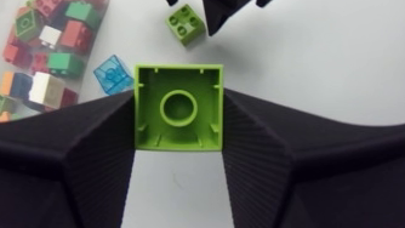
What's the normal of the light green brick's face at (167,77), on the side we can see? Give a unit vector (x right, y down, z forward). [0.10, 0.12, -0.99]
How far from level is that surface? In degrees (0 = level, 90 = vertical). 21°
